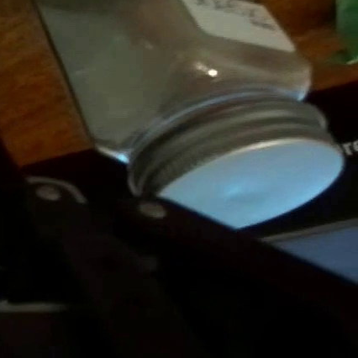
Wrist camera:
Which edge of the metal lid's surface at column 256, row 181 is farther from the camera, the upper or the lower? Lower
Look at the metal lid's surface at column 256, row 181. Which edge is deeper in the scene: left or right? Right
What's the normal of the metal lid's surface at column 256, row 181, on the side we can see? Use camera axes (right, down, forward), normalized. (0.25, 0.82, -0.51)
